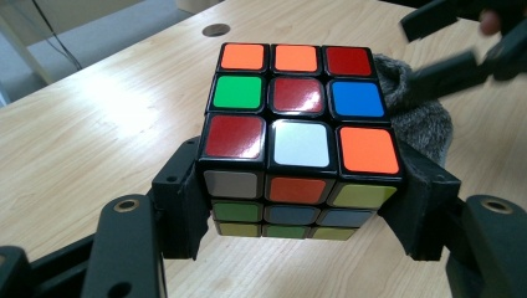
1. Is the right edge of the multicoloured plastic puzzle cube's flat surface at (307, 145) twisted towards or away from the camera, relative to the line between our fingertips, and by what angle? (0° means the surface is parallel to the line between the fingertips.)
1 degree away from the camera
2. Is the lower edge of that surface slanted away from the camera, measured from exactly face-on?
no
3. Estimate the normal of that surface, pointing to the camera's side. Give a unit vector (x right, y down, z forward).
x=0.02, y=-0.49, z=-0.87
